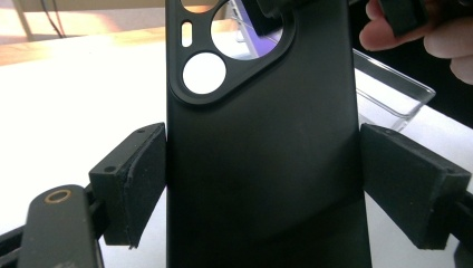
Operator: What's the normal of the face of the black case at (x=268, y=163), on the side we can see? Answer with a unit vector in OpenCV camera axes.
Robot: (-0.05, -0.07, -1.00)
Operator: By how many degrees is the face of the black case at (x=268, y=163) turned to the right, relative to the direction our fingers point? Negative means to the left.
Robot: -3
